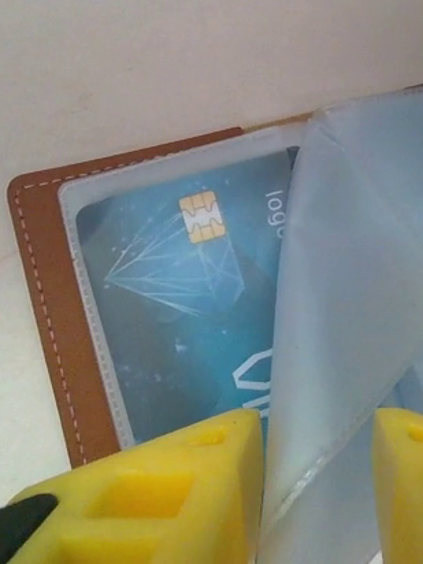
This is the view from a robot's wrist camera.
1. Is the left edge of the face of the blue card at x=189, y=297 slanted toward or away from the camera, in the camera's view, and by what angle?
Away by 8 deg
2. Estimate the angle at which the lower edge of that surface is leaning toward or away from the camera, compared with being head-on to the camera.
Toward by 2 deg
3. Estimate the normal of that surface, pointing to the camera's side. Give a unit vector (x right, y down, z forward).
(-0.09, -0.06, -0.99)
